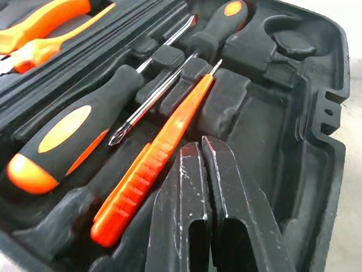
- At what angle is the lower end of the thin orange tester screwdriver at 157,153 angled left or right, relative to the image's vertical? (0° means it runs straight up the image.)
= left by 34°
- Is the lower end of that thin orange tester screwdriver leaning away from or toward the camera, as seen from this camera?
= toward
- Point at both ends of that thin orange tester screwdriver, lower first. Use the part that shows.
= 96,242 and 212,71
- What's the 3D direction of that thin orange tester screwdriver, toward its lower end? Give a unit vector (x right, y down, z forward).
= (-0.47, 0.73, -0.50)
